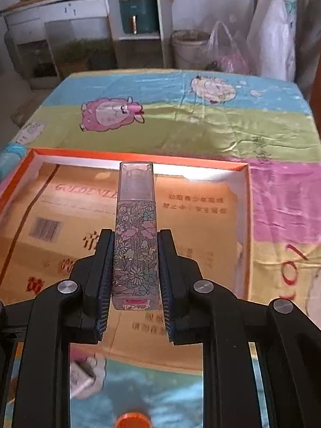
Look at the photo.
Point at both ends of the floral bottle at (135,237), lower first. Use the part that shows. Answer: (135,311) and (136,162)
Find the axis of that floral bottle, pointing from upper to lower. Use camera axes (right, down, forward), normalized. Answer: (0.05, 0.84, -0.55)
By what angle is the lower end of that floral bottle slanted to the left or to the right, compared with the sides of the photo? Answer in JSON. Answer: {"direction": "none", "degrees": 0}
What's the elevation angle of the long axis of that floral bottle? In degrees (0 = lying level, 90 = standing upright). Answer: 0 degrees
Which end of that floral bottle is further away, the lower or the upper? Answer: upper
